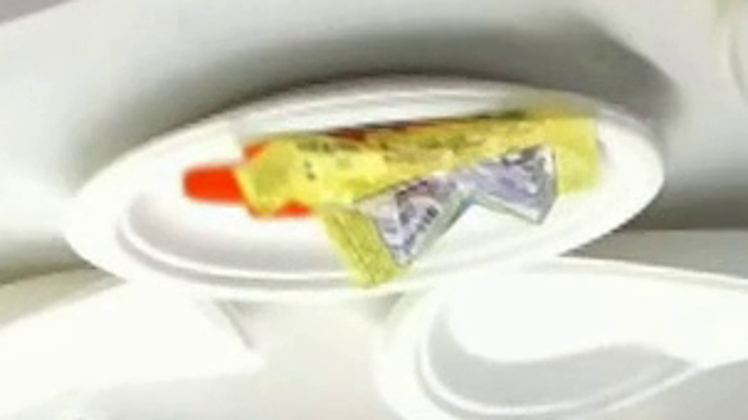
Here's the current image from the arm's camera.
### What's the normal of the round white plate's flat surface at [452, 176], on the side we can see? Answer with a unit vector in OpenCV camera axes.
(0.19, 0.92, -0.34)

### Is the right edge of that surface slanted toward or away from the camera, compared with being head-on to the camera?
Away from the camera

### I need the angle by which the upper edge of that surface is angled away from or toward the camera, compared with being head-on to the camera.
Toward the camera by 69°

